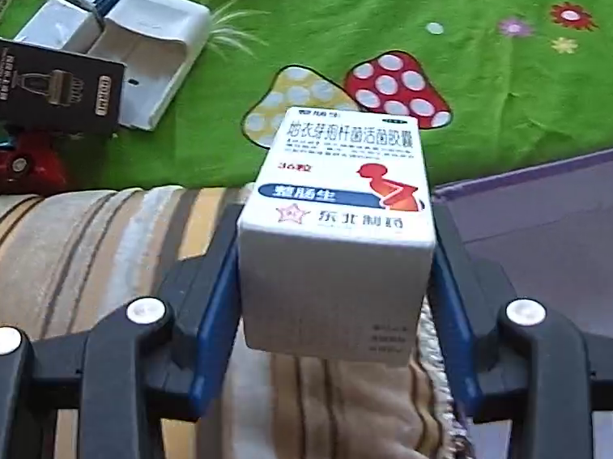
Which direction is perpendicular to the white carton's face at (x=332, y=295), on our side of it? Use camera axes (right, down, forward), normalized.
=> x=-0.13, y=0.56, z=-0.82
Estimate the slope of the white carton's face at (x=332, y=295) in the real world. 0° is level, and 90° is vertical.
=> 53°
